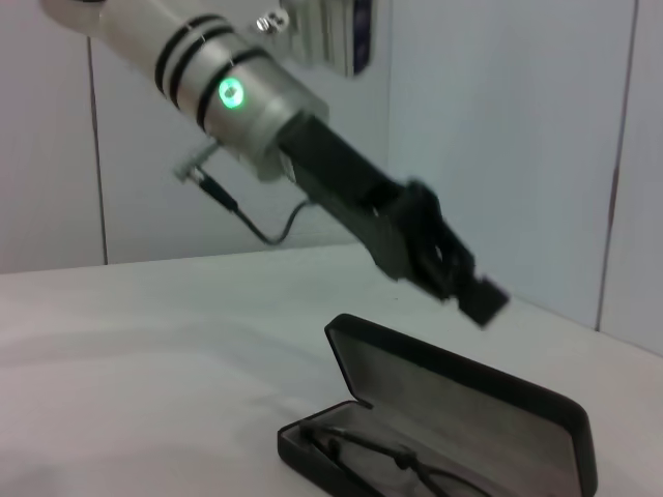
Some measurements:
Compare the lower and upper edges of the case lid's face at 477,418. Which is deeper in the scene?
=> Lower
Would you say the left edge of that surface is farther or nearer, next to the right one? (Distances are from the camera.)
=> Farther
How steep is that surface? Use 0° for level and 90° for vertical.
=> 69 degrees
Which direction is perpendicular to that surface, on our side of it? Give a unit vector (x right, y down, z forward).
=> [-0.70, 0.47, -0.53]
